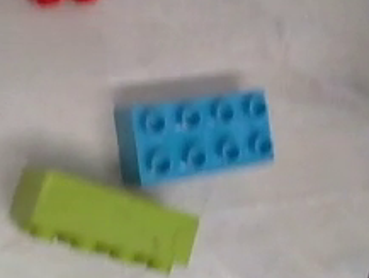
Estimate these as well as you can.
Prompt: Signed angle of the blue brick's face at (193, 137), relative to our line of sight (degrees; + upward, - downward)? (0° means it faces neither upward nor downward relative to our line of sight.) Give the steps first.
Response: Normal (right, down, forward): [0.44, -0.06, -0.90]
Result: 4

